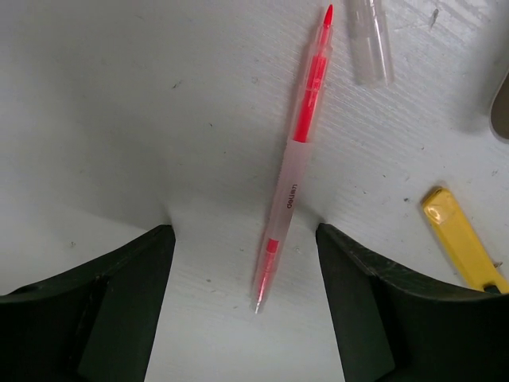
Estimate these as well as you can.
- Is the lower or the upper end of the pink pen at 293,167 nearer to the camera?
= The upper end.
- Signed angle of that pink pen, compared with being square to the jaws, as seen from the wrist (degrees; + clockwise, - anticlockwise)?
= 10
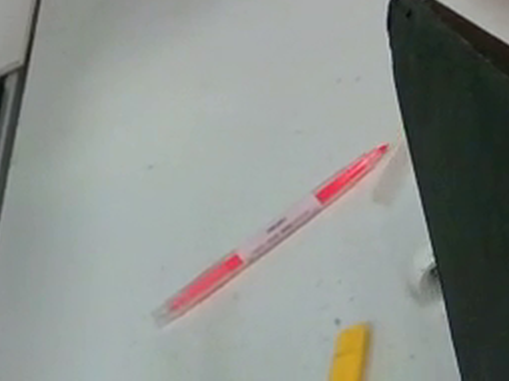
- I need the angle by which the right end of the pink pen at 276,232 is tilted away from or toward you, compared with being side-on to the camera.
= Toward me by 6 degrees.
